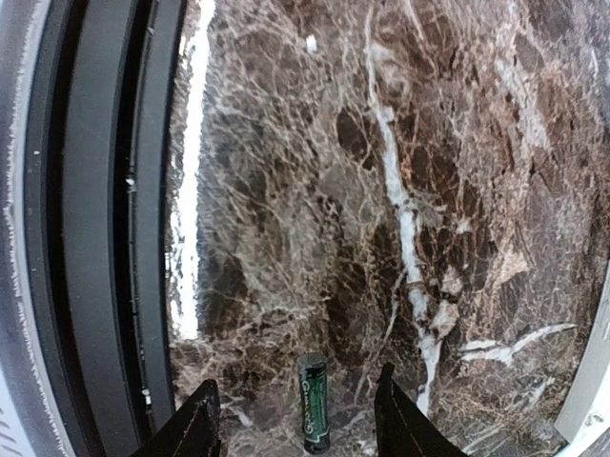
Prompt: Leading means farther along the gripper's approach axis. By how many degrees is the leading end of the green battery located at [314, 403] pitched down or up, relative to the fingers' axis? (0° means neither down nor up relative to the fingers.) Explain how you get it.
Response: Ends: upper [313, 353]; lower [314, 453]
Axis, lower to upper (right, down, forward): x=-0.03, y=-1.00, z=0.07
Fingers: x=-0.02, y=-0.43, z=0.90
Result: Up by 61 degrees

